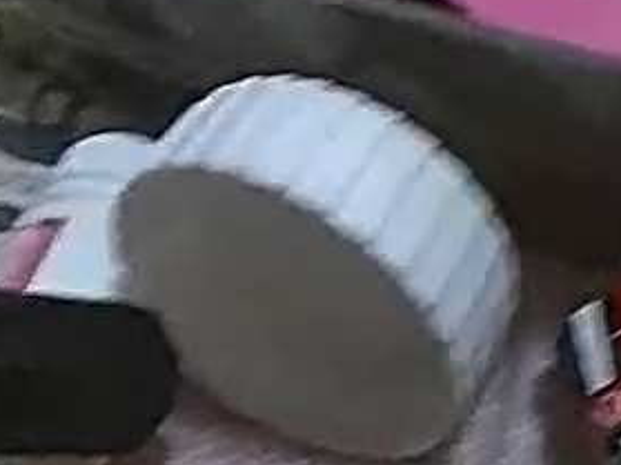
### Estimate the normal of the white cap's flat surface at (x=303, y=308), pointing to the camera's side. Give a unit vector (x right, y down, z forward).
x=-0.47, y=0.62, z=-0.63

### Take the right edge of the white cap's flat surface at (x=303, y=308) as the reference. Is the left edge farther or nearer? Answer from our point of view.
Farther.

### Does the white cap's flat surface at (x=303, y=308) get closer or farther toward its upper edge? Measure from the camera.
Closer.

